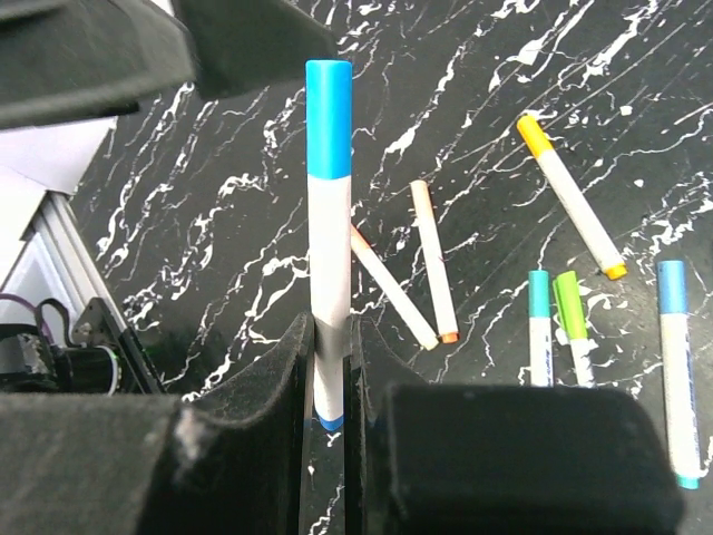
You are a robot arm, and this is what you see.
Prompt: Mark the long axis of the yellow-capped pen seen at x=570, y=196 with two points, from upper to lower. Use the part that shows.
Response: x=522, y=116 and x=618, y=278

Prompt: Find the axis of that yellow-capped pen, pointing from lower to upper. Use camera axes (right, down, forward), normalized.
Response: [-0.34, -0.88, 0.32]

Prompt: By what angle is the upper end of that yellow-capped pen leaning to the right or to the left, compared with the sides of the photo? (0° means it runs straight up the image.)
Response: 31° left

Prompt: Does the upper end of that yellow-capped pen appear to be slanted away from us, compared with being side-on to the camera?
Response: Yes

